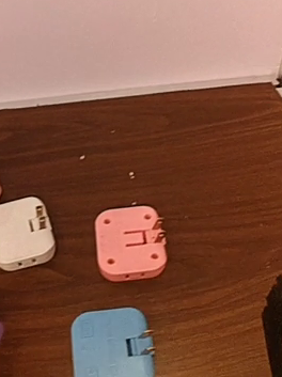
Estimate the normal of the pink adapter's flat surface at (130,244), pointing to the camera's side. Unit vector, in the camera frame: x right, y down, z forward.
(0.00, -0.59, -0.81)
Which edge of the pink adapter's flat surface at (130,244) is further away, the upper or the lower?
the upper edge
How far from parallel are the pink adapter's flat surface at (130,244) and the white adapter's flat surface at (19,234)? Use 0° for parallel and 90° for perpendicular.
1 deg
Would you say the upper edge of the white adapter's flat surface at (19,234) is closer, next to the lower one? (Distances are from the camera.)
no
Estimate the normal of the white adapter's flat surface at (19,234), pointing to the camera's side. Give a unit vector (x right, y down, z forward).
(0.02, -0.60, -0.80)
